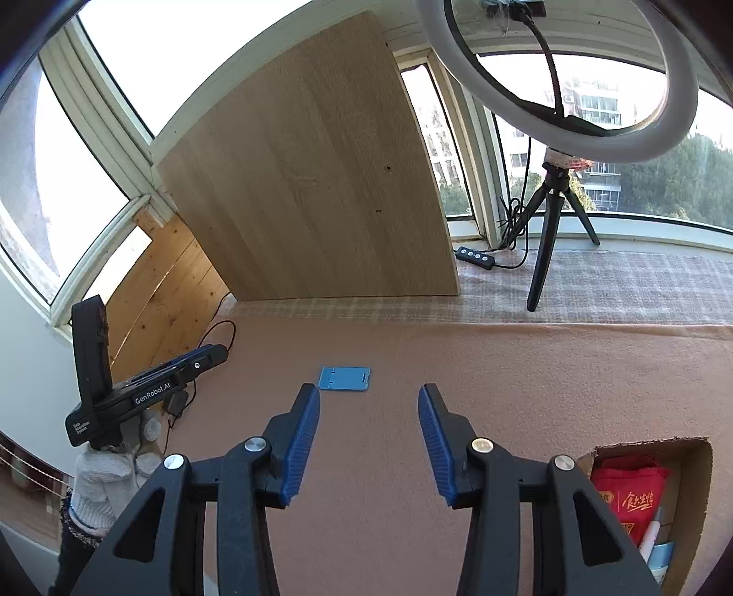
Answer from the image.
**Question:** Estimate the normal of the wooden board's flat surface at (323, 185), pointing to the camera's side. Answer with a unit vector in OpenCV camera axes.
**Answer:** (-0.37, 0.65, -0.66)

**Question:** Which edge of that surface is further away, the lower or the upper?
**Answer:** The lower edge

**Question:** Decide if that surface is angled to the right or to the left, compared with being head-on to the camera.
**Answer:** To the left

